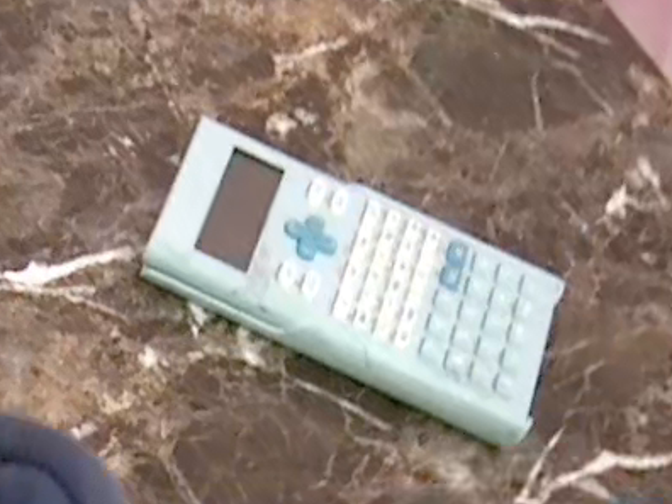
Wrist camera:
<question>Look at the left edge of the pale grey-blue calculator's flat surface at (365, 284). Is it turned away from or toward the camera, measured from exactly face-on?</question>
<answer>toward</answer>
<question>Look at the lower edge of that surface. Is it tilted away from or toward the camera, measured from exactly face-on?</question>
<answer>toward</answer>
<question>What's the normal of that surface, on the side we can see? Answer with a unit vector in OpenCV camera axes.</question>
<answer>(0.41, -0.68, -0.60)</answer>
